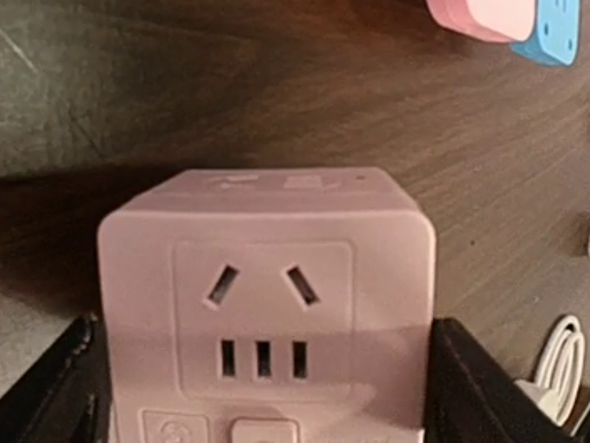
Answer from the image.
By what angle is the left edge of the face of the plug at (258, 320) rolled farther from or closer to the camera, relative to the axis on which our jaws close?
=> 2° farther.
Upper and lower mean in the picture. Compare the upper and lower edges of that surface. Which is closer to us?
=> Upper.
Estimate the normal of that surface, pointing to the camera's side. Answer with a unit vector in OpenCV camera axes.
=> (0.01, 0.16, -0.99)
